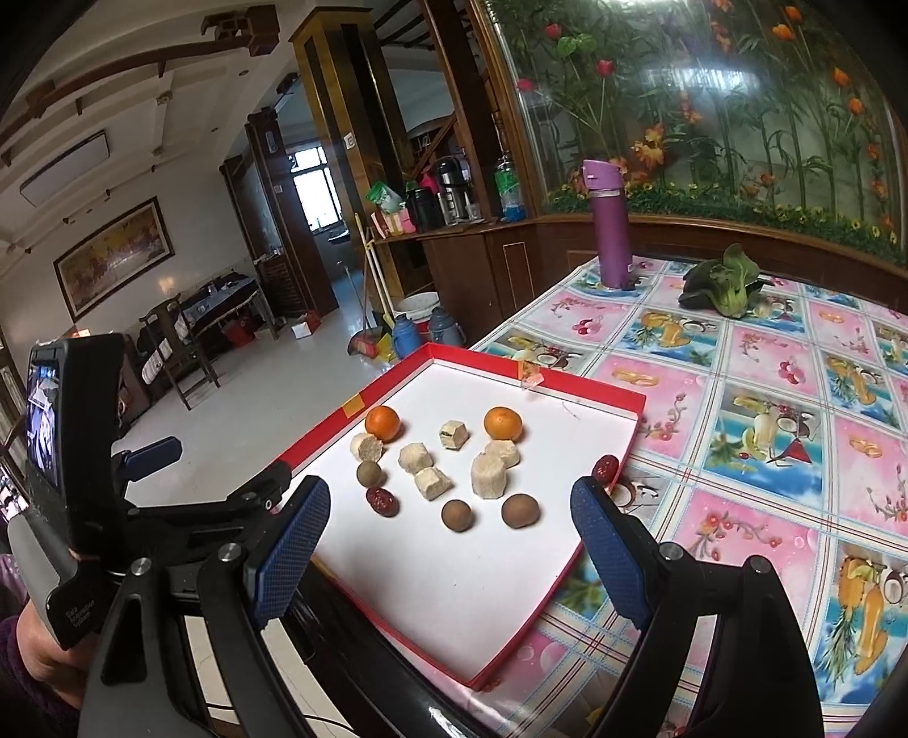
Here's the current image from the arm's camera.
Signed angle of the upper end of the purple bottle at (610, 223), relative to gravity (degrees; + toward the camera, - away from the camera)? 0
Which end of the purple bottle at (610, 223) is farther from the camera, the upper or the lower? lower
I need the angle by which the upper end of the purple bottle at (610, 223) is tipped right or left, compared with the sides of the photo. 8° left
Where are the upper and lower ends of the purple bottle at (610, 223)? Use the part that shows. (599, 159) and (617, 288)
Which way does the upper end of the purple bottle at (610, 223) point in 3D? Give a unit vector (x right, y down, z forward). x=-0.25, y=-0.84, z=-0.49
